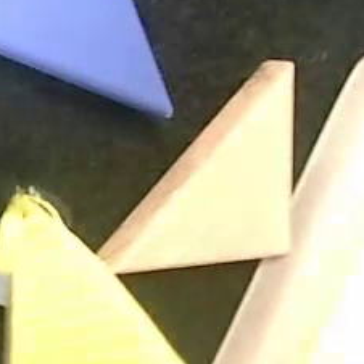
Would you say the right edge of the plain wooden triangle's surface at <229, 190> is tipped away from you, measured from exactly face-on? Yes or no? Yes.
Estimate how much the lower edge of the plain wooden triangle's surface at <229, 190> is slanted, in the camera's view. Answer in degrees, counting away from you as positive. 17
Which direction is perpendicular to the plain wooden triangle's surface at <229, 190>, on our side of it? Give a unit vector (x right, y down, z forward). x=0.53, y=0.23, z=-0.82
